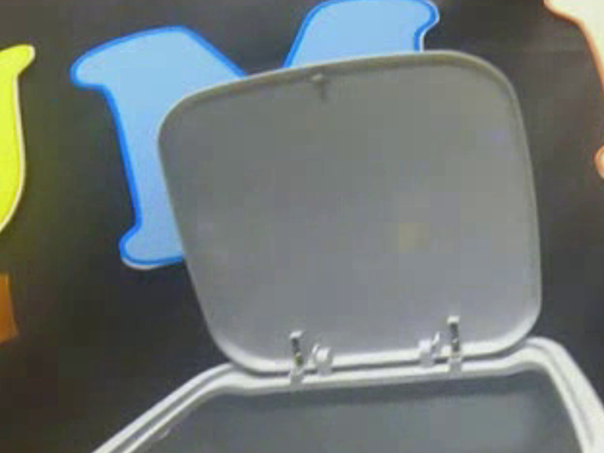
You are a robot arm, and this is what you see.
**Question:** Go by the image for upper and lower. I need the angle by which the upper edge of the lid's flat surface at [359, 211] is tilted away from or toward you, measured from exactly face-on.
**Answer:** toward by 3°

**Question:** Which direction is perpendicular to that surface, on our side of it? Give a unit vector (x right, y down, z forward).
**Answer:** x=-0.16, y=0.07, z=-0.98

